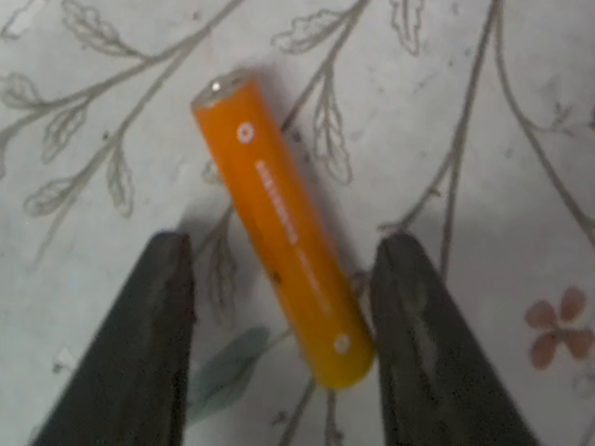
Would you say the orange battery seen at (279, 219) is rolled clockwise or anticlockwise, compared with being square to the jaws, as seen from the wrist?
Anticlockwise.
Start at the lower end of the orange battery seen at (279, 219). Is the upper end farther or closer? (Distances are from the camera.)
Closer.
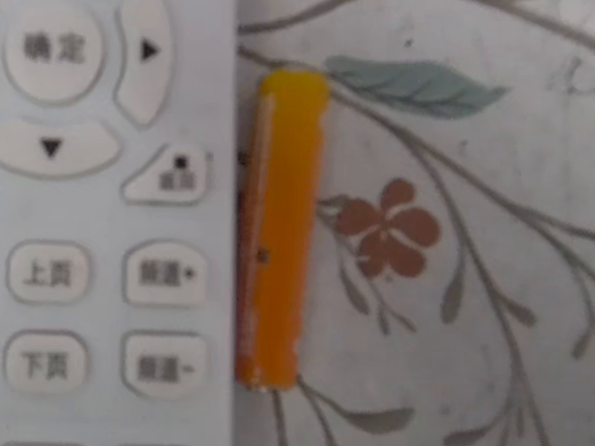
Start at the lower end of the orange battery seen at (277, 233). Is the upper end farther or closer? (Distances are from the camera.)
Farther.
